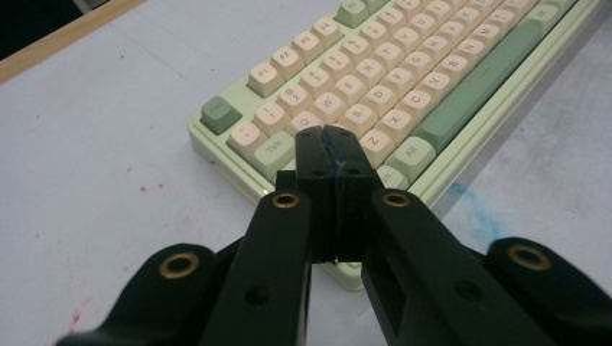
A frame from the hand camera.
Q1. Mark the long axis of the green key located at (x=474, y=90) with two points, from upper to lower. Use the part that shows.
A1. (x=537, y=24) and (x=424, y=144)

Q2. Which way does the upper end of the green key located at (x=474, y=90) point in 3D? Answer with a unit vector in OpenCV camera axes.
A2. [0.70, -0.65, 0.28]

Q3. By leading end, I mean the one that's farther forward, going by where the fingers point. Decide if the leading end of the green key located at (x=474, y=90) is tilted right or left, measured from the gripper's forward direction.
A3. right

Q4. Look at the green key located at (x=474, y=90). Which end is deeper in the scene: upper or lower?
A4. upper

